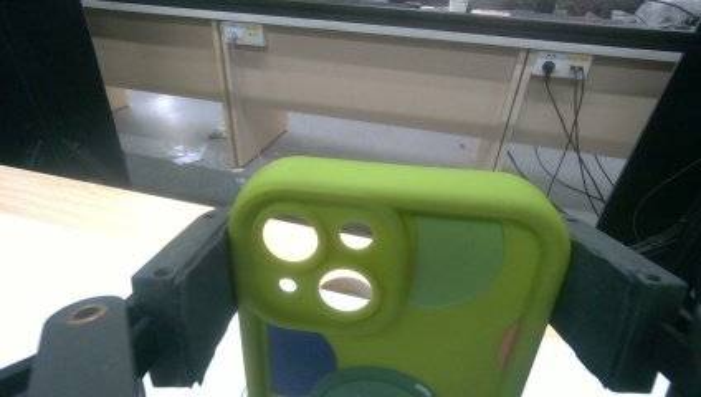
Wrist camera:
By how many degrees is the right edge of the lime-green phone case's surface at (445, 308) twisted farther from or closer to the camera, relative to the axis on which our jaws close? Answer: 5 degrees closer to the camera.
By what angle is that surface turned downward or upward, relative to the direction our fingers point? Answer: 1 degree downward.
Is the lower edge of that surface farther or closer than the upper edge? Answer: Farther.
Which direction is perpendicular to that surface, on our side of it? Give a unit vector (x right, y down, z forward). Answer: x=-0.08, y=0.32, z=-0.94
